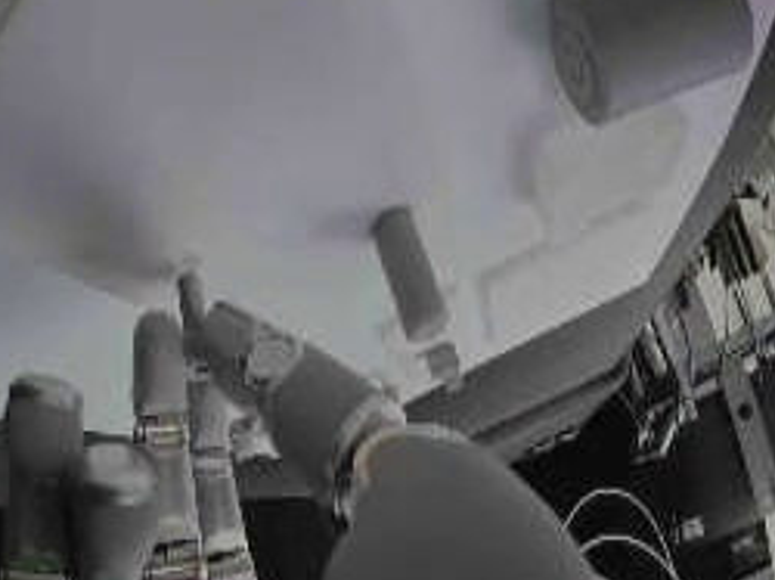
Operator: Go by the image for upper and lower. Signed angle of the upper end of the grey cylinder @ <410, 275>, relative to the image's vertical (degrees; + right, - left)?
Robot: -21
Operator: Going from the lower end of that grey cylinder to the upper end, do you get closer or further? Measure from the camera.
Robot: further
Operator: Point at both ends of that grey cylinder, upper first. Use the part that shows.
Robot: <385, 212> and <434, 338>
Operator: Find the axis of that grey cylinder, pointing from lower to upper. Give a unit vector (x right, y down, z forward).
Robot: x=-0.37, y=-0.82, z=0.44
